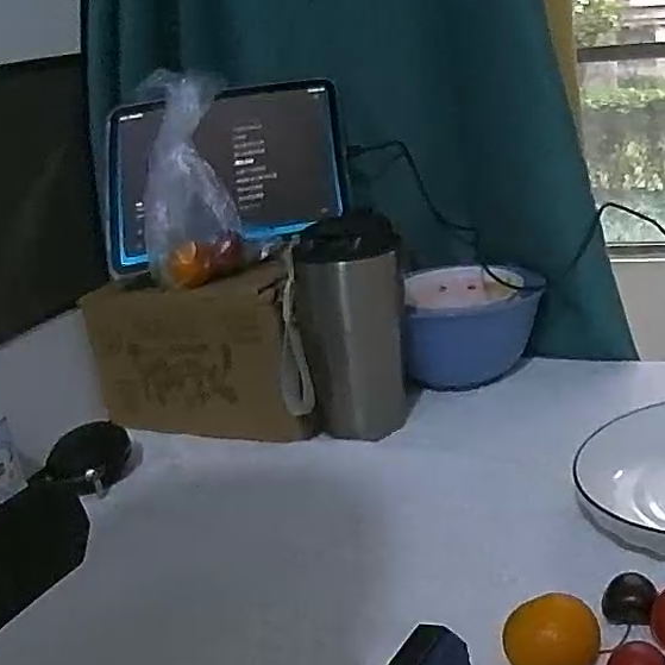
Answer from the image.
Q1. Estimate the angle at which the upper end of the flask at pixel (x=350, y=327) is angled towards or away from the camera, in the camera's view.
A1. 20° towards

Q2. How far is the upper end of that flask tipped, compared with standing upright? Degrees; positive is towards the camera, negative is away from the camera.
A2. 4

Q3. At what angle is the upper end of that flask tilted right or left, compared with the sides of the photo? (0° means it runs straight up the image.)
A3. 6° left

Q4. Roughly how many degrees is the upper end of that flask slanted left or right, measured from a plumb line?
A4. 4° right

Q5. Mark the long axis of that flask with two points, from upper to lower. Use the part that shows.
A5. (x=340, y=210) and (x=365, y=443)

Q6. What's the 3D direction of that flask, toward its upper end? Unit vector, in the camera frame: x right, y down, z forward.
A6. [-0.13, -0.93, -0.34]

